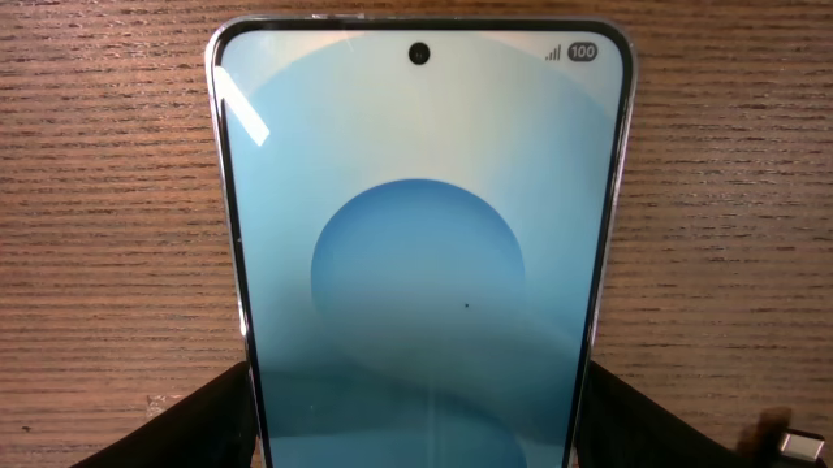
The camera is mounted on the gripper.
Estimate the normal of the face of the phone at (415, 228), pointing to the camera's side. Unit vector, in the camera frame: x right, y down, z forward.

[-0.01, 0.30, -0.95]

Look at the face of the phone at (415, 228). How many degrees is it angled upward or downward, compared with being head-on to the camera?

Downward by 17°

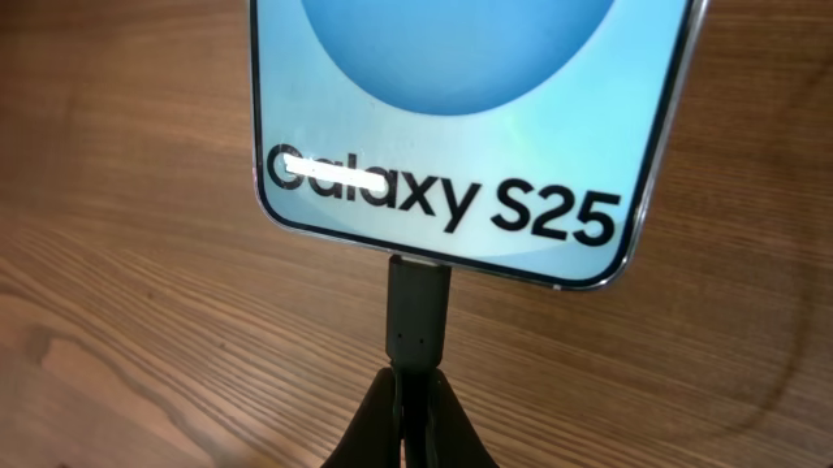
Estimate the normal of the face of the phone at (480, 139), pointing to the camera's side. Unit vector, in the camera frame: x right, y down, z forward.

[-0.26, 0.27, -0.93]

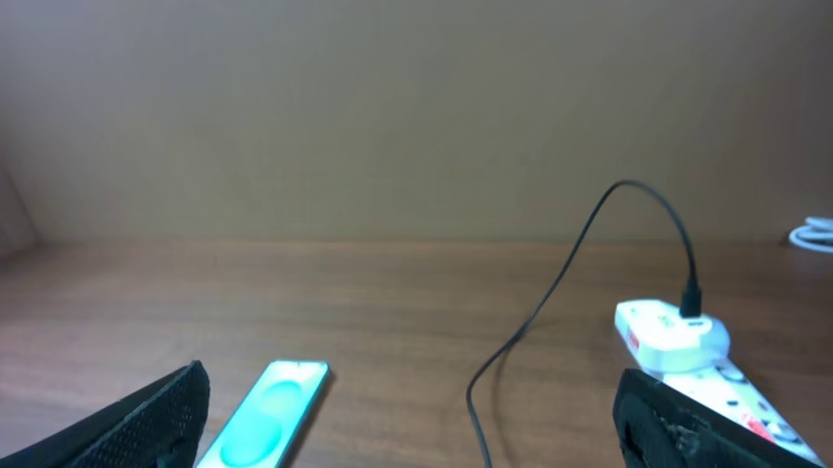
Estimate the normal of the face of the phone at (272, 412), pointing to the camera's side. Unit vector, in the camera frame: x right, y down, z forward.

[-0.14, -0.90, -0.40]

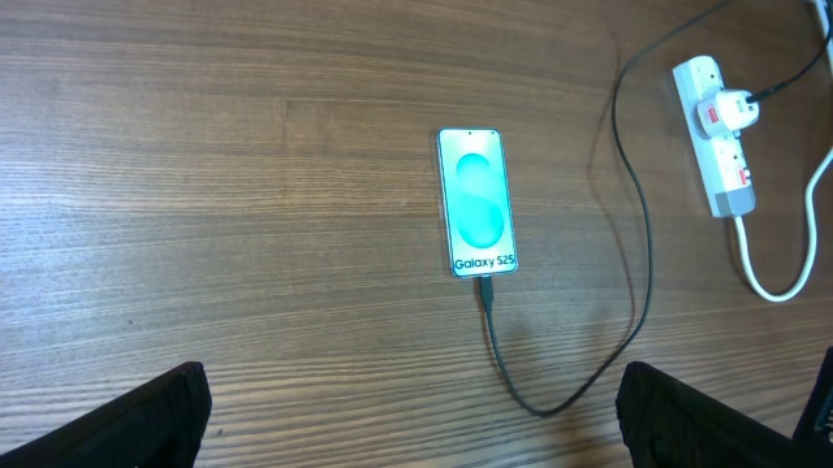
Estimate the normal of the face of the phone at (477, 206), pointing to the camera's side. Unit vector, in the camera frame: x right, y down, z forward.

[0.31, -0.13, -0.94]

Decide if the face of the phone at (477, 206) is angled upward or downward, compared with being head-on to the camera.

Upward

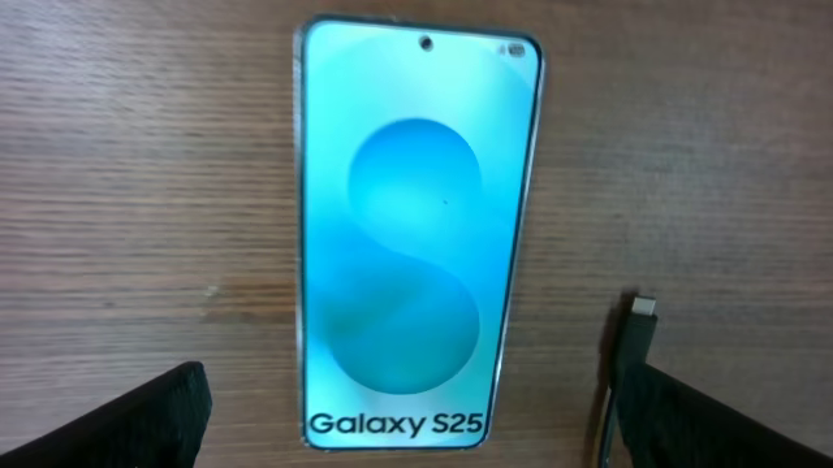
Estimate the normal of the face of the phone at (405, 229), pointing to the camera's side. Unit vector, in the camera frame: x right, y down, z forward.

[0.11, 0.28, -0.95]

